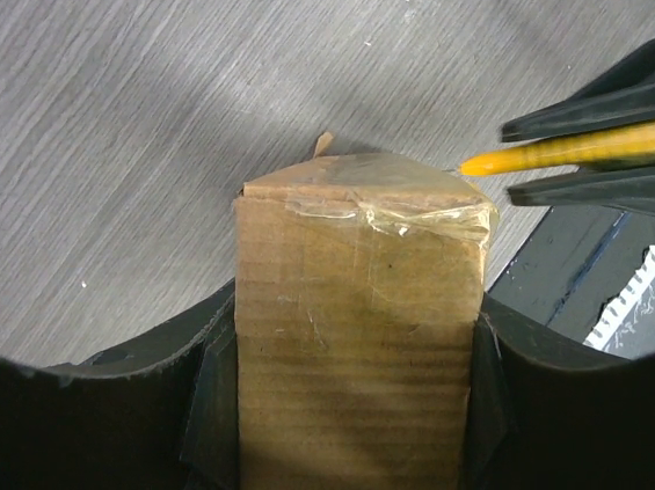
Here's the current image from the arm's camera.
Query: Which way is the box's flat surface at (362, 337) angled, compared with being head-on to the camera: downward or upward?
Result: down
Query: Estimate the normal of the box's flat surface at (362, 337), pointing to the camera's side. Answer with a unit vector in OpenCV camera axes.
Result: (-0.06, 0.23, -0.97)
